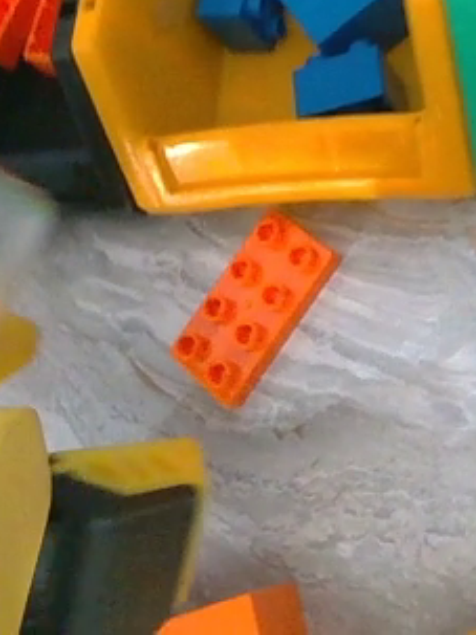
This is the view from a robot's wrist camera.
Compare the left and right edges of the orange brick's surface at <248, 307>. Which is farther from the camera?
the left edge
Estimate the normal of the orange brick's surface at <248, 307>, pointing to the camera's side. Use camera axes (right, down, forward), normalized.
(-0.44, -0.16, -0.88)
